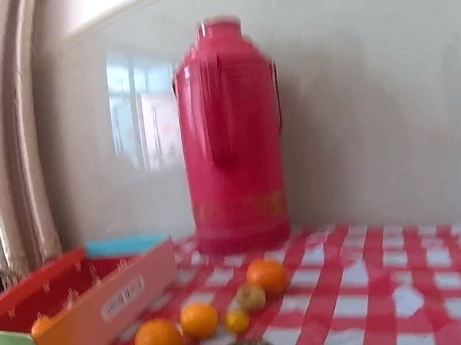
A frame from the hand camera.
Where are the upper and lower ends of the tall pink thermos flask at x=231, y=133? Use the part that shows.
x=218, y=18 and x=249, y=251
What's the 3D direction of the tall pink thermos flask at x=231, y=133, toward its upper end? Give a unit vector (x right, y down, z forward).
x=-0.16, y=-0.98, z=-0.11
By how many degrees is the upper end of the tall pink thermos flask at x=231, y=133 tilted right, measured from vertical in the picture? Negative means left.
-8
